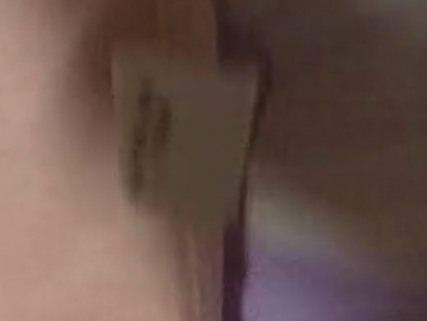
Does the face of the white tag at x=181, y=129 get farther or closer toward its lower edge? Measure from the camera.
farther
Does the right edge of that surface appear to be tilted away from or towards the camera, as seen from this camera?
towards
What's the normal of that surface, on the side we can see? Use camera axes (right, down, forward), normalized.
[-0.38, 0.34, -0.86]
